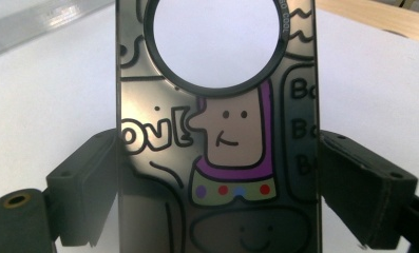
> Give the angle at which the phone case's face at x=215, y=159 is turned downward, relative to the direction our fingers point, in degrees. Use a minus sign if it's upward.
-18
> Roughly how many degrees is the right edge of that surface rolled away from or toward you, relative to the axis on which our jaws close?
Toward by 2 deg
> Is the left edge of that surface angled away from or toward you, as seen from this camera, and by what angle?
Toward by 3 deg
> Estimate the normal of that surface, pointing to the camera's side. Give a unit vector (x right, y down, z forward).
[0.03, 0.00, -1.00]
